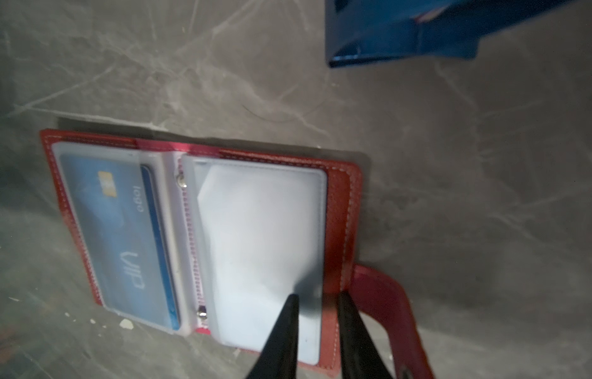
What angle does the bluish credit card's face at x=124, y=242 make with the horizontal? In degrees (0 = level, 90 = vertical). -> 1 deg.
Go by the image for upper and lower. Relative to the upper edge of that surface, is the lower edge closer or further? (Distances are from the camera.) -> Further.
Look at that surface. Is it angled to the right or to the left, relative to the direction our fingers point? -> To the left.
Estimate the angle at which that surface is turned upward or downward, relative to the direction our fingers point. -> Upward by 9 deg.
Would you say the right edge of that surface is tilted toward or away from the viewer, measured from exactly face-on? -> Toward the viewer.
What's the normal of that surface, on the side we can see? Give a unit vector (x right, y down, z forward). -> [-0.30, 0.31, -0.90]
